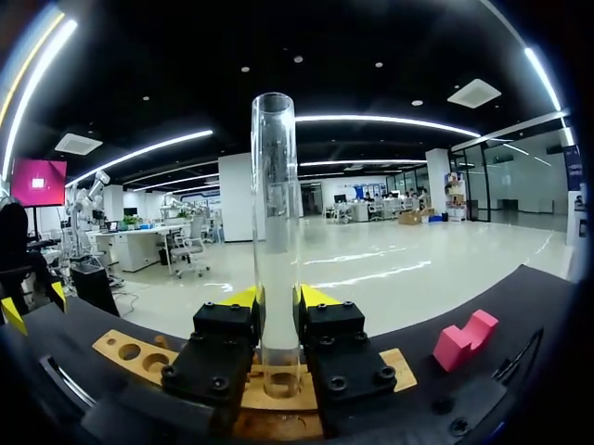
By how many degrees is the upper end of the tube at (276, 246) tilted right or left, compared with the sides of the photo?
Left by 2°
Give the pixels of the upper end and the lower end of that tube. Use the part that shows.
(273, 93) and (283, 397)
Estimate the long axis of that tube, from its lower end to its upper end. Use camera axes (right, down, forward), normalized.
[-0.03, -1.00, 0.01]
